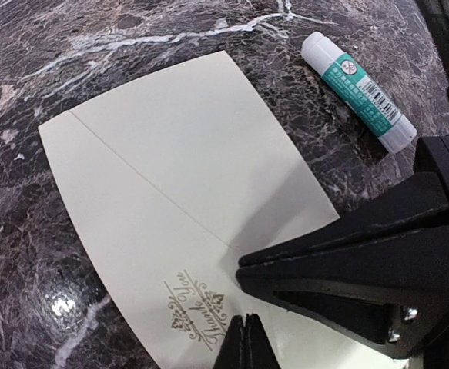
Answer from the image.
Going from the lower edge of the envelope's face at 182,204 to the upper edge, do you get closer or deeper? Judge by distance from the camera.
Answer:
deeper
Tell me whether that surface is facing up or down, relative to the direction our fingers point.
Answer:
up
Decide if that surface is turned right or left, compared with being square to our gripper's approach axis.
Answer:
right
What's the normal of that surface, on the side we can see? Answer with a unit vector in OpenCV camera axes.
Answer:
(0.18, -0.29, -0.94)
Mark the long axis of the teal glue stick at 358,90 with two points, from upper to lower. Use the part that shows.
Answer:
306,38 and 404,147
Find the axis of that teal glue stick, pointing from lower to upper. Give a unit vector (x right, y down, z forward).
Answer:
(-0.66, -0.75, 0.07)
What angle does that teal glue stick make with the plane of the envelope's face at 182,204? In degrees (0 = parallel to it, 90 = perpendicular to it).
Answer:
2 deg
